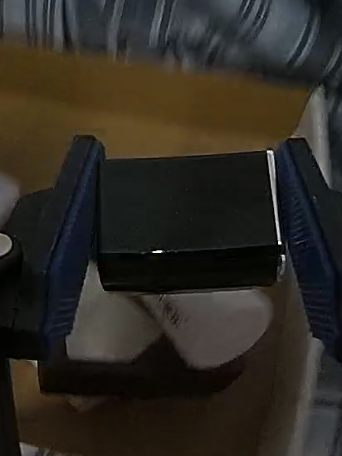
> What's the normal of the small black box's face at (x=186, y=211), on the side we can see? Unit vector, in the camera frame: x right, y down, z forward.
[0.01, -0.34, -0.94]
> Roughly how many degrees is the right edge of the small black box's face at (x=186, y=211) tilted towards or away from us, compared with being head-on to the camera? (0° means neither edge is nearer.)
away by 2°
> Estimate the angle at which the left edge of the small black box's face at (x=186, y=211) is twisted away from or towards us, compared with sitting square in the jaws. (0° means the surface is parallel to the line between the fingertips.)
towards by 1°
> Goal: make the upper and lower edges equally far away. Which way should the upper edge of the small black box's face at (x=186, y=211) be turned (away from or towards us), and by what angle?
turn it towards us by 22°
